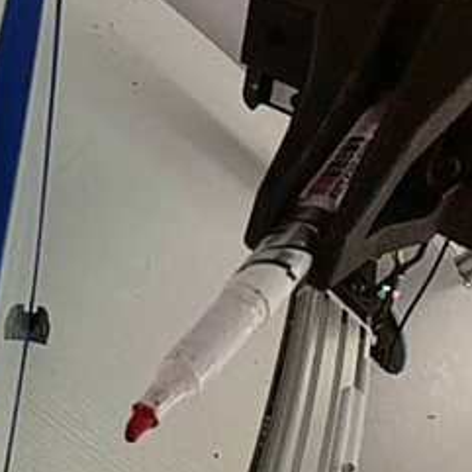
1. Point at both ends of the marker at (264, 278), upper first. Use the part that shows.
(384, 102) and (128, 441)
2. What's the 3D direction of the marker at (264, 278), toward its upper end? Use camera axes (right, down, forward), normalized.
x=0.52, y=-0.62, z=0.59
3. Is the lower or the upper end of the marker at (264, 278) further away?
Upper
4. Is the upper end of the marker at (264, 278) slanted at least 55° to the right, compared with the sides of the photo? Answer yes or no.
No
